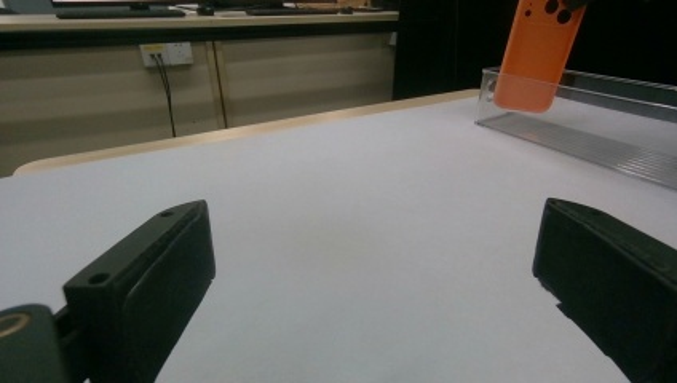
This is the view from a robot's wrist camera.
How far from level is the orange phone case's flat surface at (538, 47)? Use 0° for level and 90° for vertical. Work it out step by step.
Normal (right, down, forward): [-0.30, 0.30, -0.91]
Up: [0.01, -0.86, -0.50]
Result: 79°.
